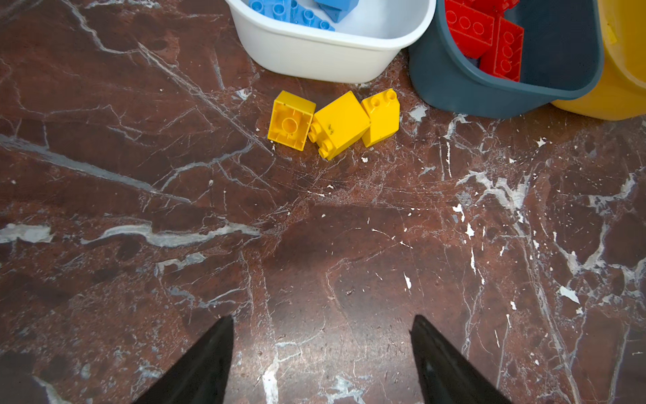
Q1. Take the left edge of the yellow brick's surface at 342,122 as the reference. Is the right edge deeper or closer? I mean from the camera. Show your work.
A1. Normal (right, down, forward): x=0.20, y=-0.11, z=-0.97
Result: Deeper

